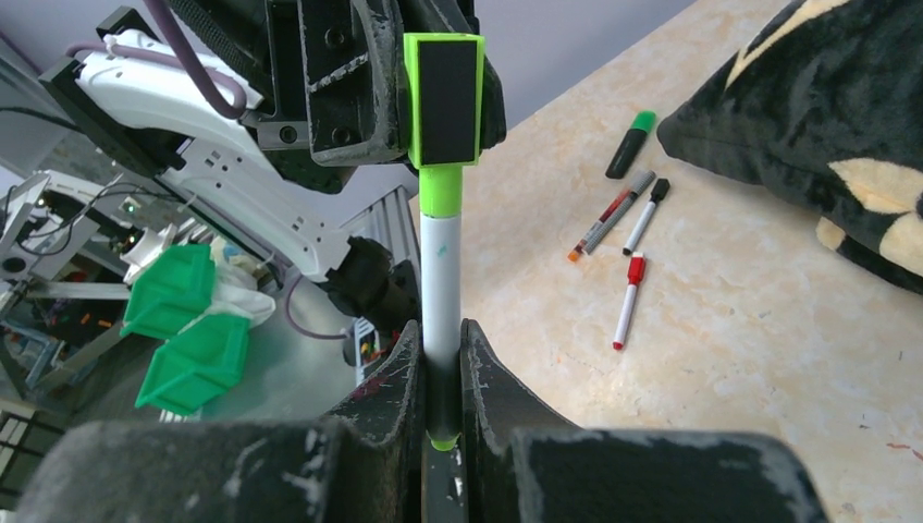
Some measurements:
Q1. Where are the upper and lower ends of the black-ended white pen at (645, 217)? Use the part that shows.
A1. (666, 179) and (625, 255)

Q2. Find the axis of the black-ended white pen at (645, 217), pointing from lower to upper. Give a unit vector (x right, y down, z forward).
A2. (0.52, -0.82, 0.24)

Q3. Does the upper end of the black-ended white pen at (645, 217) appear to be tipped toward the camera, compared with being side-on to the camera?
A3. no

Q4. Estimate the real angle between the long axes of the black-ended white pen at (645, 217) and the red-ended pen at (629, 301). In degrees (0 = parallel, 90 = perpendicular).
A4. 13 deg

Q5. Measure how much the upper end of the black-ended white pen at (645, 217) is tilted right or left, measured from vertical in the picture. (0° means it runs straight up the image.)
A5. 28 deg right

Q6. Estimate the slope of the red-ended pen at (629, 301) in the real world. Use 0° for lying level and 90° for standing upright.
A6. 4 deg

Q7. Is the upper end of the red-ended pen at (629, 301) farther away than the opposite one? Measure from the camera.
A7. yes

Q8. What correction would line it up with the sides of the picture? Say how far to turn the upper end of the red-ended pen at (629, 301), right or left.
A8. turn it 13 deg left

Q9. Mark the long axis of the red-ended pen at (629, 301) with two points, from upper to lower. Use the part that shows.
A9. (640, 253) and (617, 350)

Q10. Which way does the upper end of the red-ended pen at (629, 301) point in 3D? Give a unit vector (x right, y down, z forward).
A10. (0.34, -0.86, 0.38)

